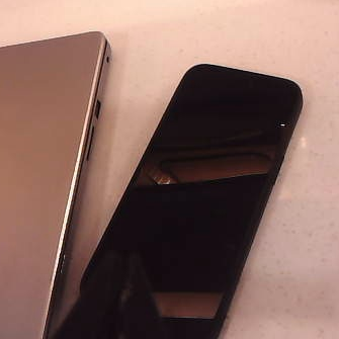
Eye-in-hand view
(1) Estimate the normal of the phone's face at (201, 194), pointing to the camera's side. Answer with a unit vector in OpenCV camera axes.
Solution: (-0.31, -0.40, -0.86)
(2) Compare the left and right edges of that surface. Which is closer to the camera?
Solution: The right edge.
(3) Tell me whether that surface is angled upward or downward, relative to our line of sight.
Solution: Upward.
